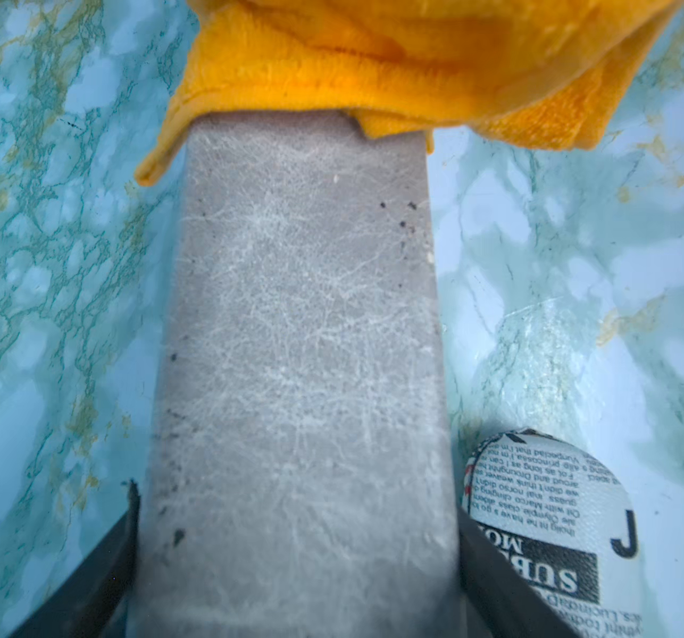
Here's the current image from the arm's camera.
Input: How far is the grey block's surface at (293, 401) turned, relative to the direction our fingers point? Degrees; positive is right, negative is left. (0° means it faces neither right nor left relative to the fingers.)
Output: 3
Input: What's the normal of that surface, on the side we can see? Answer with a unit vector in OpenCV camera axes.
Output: (0.18, -0.22, -0.96)
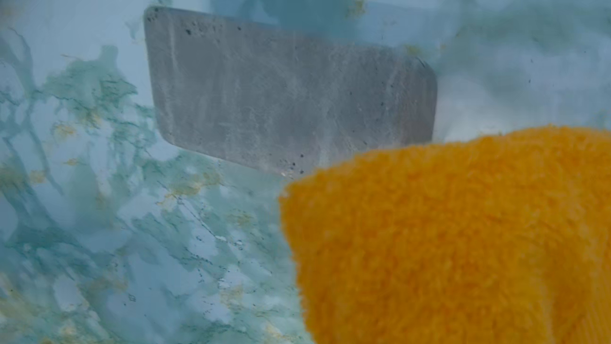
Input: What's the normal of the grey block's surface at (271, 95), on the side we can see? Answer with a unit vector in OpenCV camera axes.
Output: (-0.65, 0.00, -0.76)
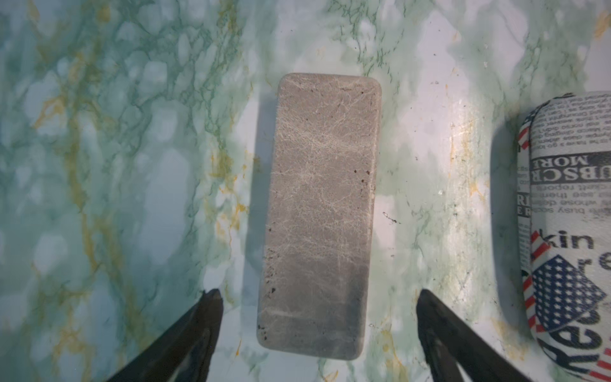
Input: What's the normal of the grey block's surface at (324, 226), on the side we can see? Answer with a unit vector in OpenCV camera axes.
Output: (-0.13, -0.01, -0.99)
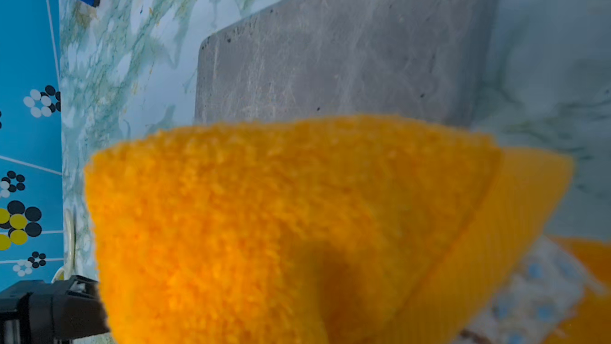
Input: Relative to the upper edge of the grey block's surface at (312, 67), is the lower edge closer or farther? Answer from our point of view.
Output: closer
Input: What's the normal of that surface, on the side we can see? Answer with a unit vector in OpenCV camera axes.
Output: (-0.53, -0.20, -0.83)
